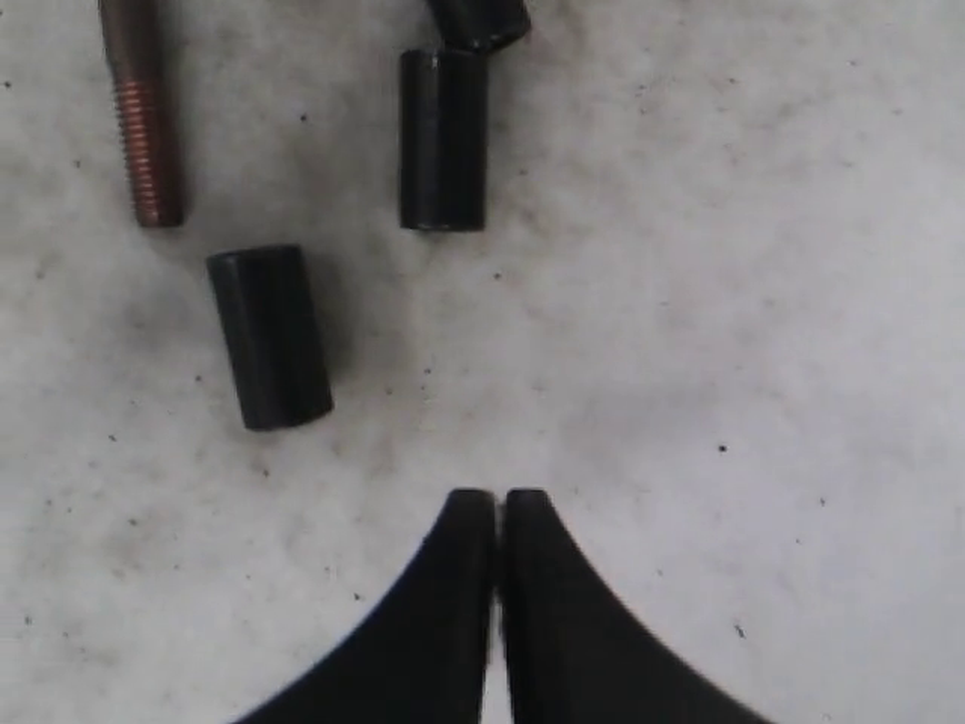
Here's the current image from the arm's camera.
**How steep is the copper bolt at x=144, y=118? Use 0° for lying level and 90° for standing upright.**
3°

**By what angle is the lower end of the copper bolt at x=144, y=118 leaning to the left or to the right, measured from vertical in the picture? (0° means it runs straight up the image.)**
Right by 10°

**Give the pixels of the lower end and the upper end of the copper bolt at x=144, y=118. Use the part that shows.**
x=164, y=226 and x=123, y=0

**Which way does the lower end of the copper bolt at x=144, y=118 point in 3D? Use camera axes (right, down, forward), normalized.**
(0.09, 0.96, 0.25)

